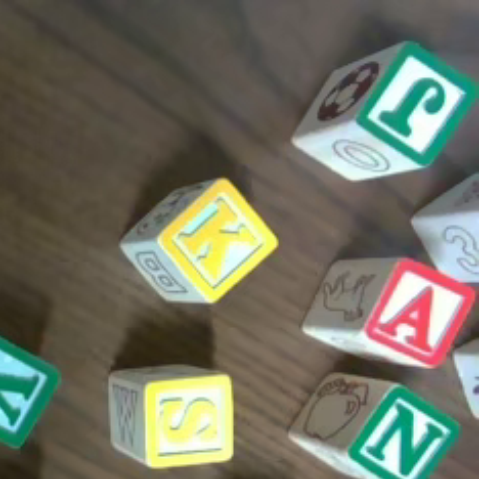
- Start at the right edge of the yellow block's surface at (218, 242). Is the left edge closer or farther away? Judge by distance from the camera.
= Closer.
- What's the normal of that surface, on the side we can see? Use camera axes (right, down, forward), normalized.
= (0.52, -0.05, -0.85)
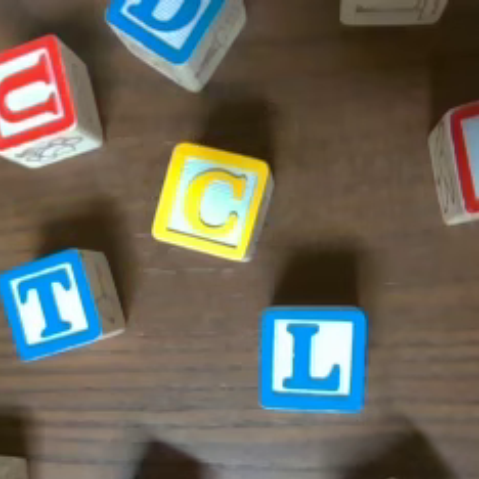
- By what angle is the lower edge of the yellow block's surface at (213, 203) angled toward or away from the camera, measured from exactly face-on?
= 6° toward.
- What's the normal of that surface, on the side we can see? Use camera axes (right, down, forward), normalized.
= (-0.11, -0.05, -0.99)
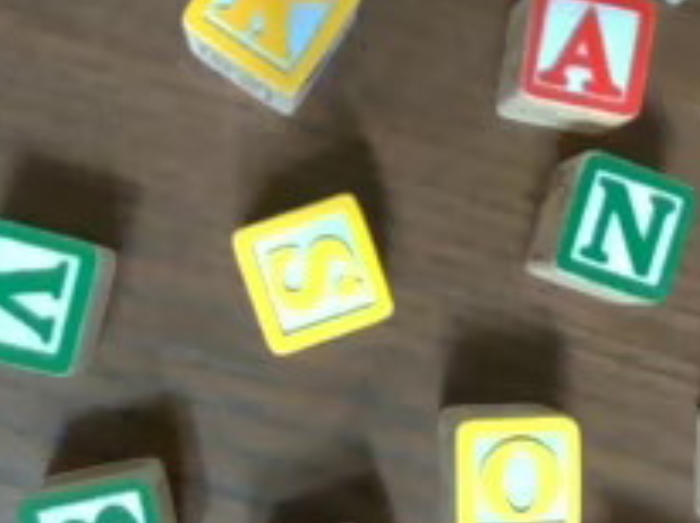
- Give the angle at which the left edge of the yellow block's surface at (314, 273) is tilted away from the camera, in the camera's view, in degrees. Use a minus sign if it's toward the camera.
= -3
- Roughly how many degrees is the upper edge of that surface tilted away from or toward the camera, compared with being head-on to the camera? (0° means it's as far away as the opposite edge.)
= 1° away.
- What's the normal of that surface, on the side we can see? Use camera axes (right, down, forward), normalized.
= (0.08, -0.03, -1.00)
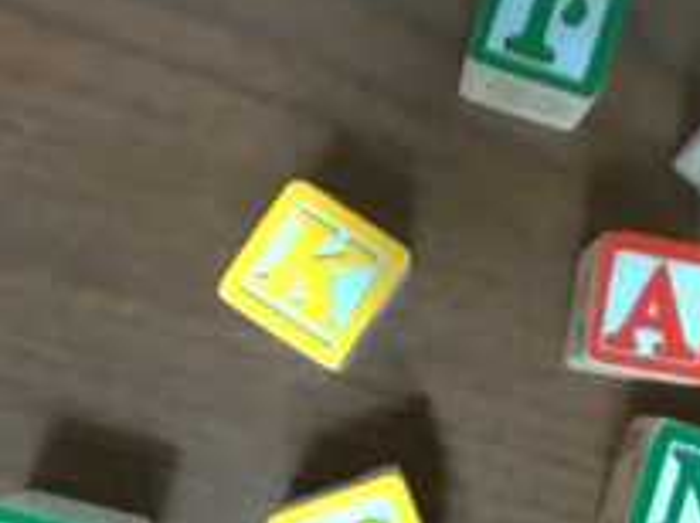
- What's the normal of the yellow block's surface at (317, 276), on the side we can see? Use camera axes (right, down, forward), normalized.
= (-0.04, -0.12, -0.99)
